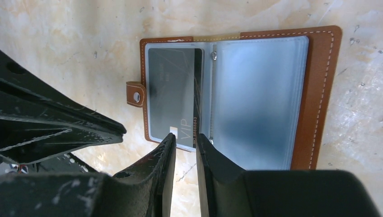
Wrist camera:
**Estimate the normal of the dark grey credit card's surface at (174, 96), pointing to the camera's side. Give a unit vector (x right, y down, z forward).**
[-0.49, 0.20, -0.85]

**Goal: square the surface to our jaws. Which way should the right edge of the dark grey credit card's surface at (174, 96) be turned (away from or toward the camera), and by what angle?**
turn it 30° away from the camera

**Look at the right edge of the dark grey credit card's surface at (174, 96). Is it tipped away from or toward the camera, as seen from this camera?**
toward

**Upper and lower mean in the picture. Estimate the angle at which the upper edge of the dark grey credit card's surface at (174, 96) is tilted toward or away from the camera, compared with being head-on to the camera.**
10° toward

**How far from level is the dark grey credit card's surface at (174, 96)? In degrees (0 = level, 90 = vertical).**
1°

